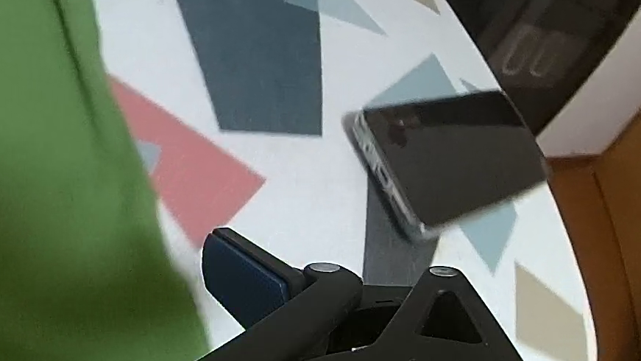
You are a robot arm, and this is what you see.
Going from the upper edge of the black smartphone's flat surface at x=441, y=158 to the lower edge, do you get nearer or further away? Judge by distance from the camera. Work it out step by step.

Normal (right, down, forward): x=0.47, y=-0.54, z=-0.70
Result: Nearer

